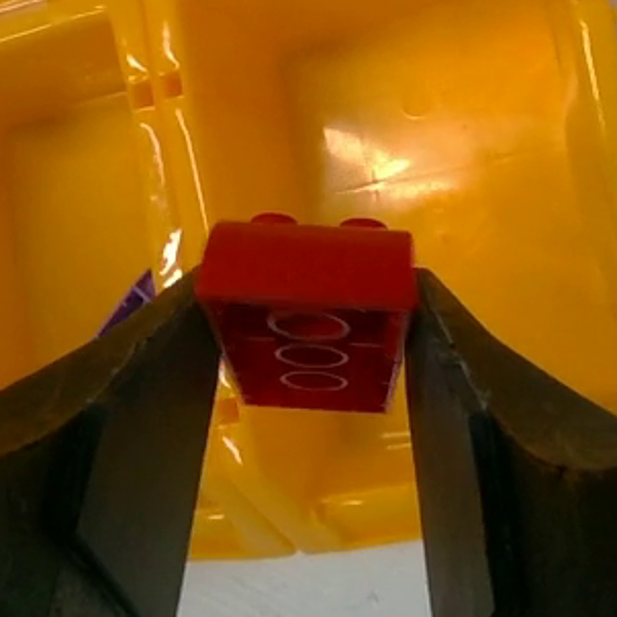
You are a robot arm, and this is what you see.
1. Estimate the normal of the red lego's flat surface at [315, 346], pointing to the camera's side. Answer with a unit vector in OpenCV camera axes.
(-0.09, 0.91, -0.40)
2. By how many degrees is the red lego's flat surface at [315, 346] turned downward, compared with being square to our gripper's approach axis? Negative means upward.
7
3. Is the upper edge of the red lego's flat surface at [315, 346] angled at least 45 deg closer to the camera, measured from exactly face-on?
yes
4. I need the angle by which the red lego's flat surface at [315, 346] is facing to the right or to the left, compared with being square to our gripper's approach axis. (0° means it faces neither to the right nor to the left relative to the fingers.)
left by 4 deg
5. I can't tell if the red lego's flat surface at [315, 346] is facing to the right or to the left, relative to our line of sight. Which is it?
left
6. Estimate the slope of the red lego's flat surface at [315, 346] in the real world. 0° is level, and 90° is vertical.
59 deg
